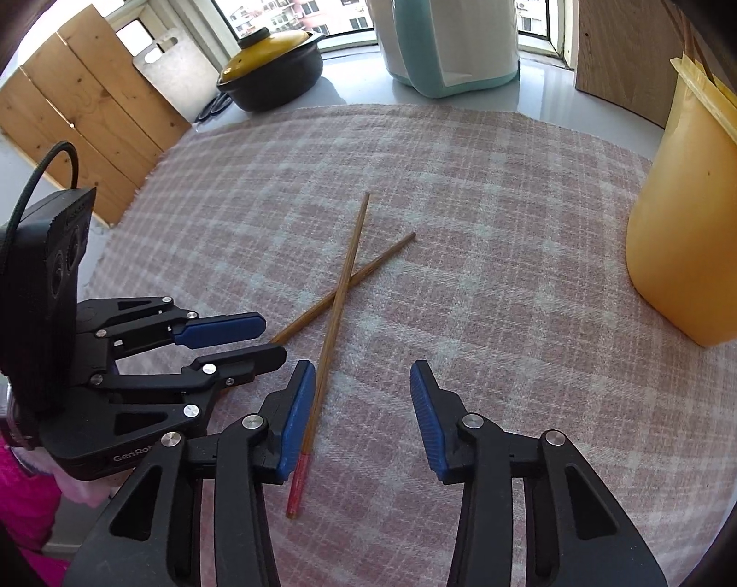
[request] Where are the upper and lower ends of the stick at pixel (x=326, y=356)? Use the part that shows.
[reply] (x=366, y=192) and (x=292, y=519)
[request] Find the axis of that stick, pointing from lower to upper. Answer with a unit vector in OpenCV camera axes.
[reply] (0.19, -0.92, 0.34)
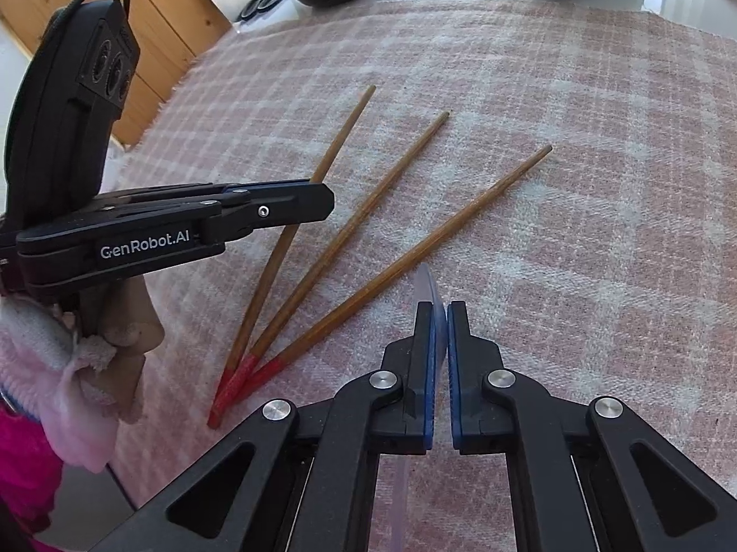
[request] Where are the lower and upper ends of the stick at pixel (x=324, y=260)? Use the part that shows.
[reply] (x=215, y=415) and (x=448, y=112)
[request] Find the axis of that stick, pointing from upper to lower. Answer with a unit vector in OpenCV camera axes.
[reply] (-0.61, 0.79, 0.03)
